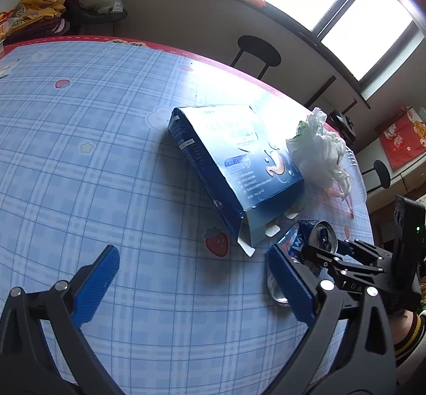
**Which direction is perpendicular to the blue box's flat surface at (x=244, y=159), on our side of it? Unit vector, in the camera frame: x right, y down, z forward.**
[0.38, -0.40, -0.83]

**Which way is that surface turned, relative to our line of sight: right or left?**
right

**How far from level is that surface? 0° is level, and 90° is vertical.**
3 degrees

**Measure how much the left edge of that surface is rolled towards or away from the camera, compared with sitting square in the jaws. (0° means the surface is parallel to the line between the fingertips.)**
16 degrees towards

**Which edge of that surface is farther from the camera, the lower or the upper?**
upper

